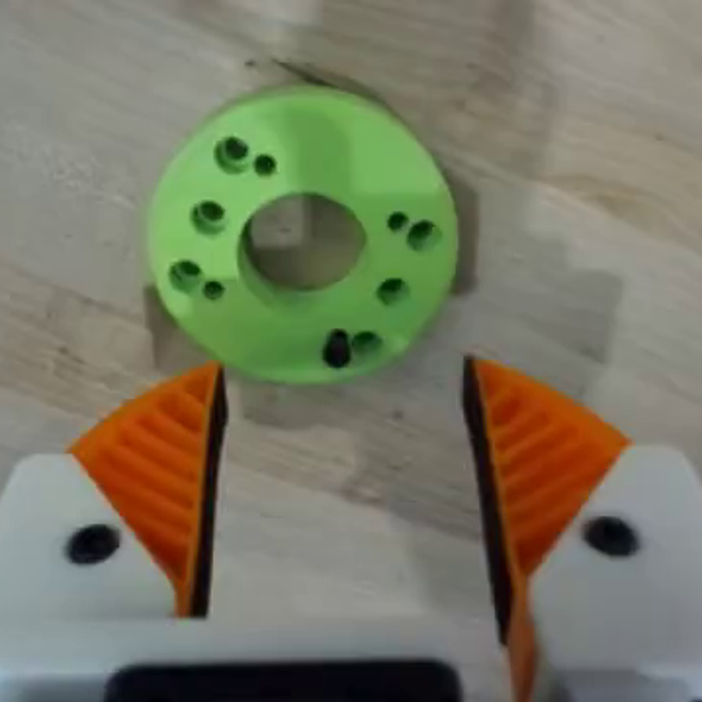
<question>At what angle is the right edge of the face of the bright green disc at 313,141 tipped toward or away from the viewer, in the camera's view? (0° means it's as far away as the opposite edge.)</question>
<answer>away from the viewer by 1°</answer>
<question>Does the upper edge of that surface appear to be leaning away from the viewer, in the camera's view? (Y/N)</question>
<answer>N</answer>
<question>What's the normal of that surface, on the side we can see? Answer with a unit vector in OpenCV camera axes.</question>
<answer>x=0.06, y=0.48, z=-0.88</answer>
